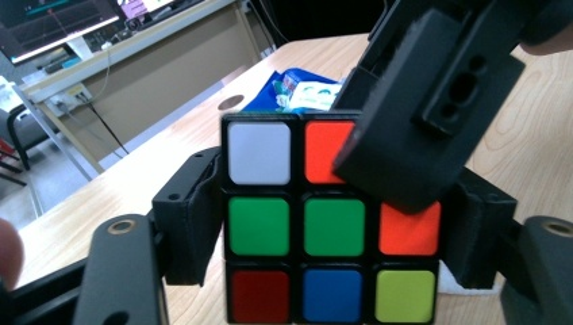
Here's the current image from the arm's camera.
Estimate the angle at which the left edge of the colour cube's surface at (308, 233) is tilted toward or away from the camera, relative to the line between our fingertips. 4 deg away
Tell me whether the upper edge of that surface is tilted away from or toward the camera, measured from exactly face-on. toward
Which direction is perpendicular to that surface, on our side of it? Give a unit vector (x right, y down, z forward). (-0.08, 0.15, -0.99)
